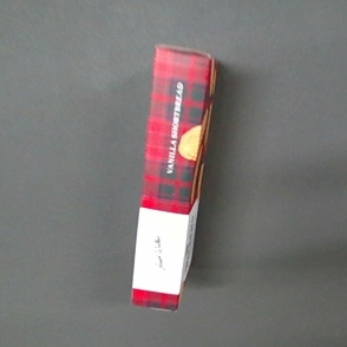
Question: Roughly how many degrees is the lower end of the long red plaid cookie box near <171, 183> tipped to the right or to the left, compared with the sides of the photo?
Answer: Left by 7 degrees

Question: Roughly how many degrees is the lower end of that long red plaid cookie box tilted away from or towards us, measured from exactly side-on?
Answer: Away by 13 degrees

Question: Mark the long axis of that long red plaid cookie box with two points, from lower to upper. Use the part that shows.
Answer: <155, 307> and <188, 50>

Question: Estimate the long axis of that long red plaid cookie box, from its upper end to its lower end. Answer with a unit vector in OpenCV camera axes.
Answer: [-0.14, 0.97, 0.19]

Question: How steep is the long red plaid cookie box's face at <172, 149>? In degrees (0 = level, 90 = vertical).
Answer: 4 degrees

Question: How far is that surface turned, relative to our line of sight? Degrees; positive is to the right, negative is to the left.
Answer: -6

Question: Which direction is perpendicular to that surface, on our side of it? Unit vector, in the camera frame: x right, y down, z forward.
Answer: [-0.10, 0.19, -0.98]

